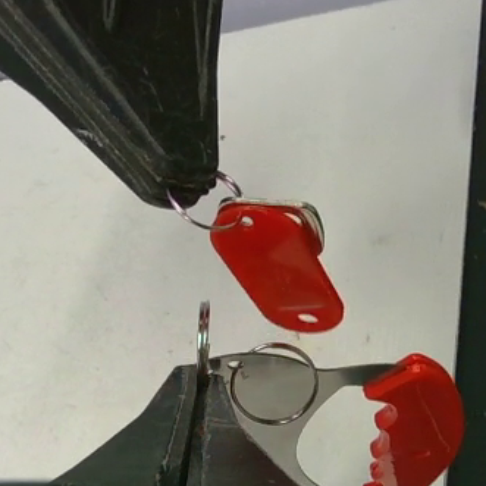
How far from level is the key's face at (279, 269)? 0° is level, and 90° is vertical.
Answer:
81 degrees
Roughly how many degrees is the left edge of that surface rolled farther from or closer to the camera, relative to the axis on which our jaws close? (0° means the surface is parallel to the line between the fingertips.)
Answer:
farther from the camera by 11 degrees
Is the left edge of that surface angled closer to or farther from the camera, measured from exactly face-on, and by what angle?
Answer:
farther from the camera by 11 degrees
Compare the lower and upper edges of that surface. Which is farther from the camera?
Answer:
the lower edge
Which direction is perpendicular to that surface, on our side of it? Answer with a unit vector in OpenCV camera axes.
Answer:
x=-0.18, y=0.66, z=-0.73
